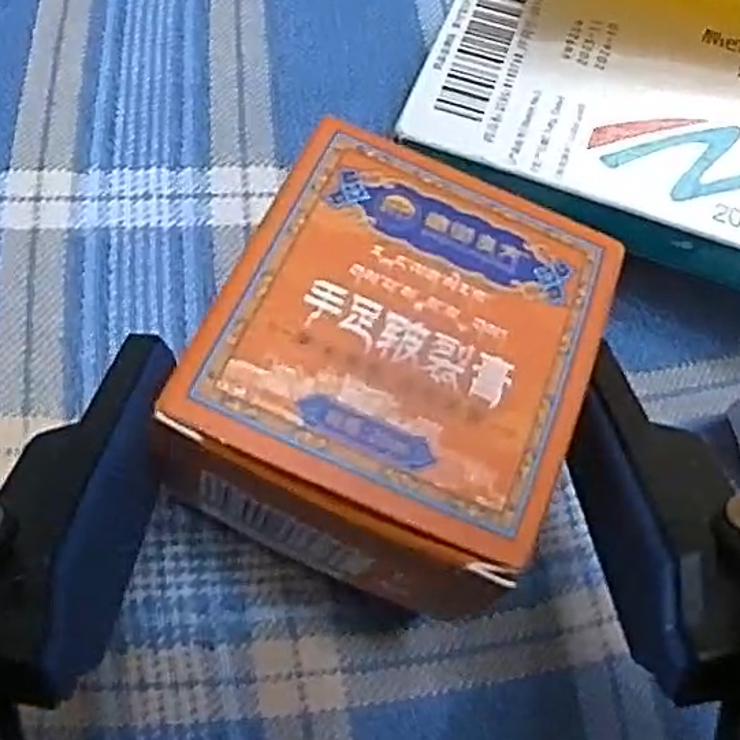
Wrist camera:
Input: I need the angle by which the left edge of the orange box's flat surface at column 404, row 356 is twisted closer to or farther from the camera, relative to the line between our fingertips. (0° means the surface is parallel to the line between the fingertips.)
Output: 9° closer
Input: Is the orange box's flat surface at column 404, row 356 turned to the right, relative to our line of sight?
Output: Yes
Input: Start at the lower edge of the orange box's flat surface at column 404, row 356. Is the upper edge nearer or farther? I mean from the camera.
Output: Farther
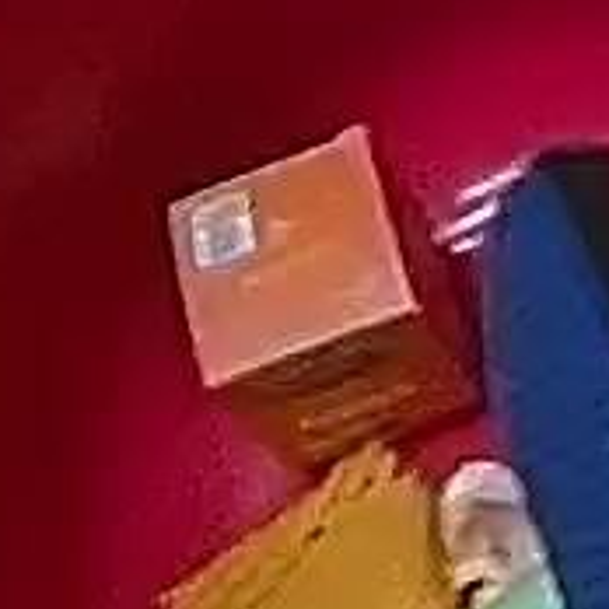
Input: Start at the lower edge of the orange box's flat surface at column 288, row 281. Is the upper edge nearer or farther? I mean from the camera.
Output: Farther
